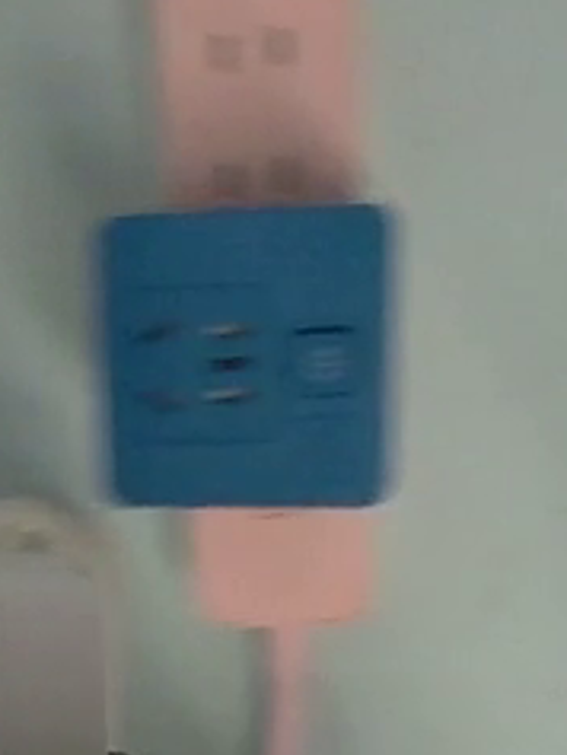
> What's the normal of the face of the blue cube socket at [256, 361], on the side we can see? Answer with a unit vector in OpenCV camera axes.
(-0.11, 0.13, -0.99)
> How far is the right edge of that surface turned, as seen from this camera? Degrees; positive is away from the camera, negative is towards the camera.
-7
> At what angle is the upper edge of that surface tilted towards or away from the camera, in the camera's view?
towards by 7°
